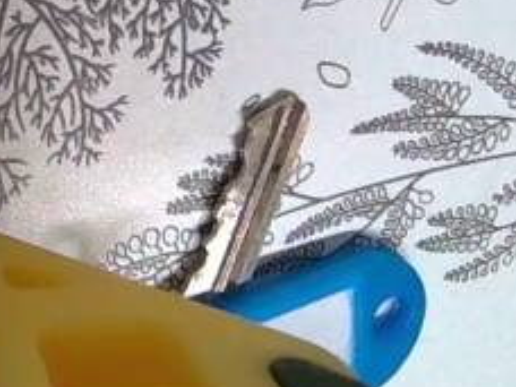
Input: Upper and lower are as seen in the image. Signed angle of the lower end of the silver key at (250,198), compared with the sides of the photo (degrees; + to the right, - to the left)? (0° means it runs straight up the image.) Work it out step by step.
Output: Ends: lower (207,306); upper (291,92)
Result: -21
